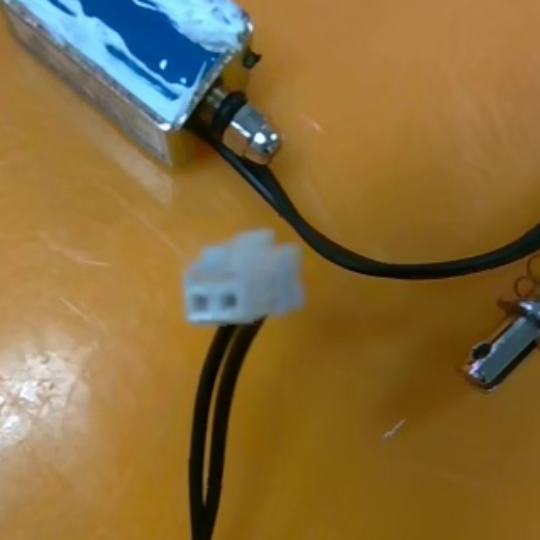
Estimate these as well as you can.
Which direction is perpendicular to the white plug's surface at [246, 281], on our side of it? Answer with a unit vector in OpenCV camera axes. x=0.13, y=-0.17, z=-0.98
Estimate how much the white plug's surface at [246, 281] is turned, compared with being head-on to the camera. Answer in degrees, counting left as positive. -5
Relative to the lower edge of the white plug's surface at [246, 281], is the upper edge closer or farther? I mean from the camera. farther
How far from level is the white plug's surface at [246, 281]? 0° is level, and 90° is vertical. 1°
